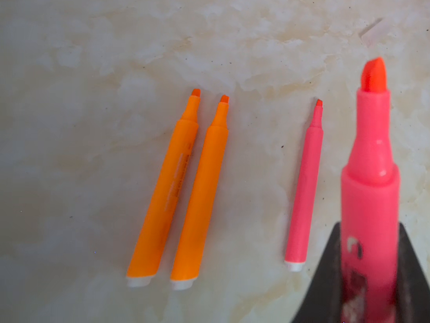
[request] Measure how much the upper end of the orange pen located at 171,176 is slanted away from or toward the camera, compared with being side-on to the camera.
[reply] 4 deg away from the camera
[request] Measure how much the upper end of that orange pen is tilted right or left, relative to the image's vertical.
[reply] 17 deg right
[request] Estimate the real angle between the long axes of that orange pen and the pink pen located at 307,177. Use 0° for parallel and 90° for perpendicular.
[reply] 3 deg
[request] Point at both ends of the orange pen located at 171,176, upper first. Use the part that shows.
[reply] 197,88 and 137,286
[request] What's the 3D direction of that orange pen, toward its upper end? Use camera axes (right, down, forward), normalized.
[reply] x=0.18, y=-0.98, z=0.12
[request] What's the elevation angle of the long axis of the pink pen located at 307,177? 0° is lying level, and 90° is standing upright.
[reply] 1 deg
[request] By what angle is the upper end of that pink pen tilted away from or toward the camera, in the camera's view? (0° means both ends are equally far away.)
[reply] 5 deg away from the camera
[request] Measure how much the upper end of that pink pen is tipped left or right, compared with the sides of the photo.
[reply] 9 deg right
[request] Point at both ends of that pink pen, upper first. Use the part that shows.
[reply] 320,99 and 293,271
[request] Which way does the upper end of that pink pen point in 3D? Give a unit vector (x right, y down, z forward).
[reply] x=0.21, y=-0.97, z=0.09
